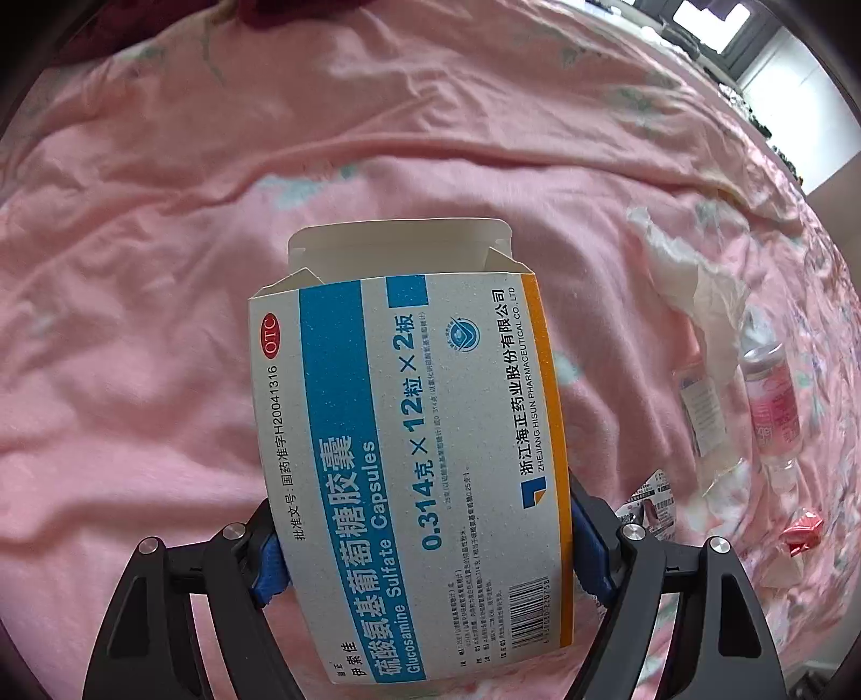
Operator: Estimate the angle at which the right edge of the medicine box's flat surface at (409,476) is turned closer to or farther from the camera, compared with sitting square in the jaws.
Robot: 5 deg farther from the camera
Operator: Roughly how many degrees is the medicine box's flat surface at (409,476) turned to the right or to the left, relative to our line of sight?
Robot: 2 deg to the right
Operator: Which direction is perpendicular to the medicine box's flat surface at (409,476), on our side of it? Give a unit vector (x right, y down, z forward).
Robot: x=0.10, y=-0.21, z=-0.97
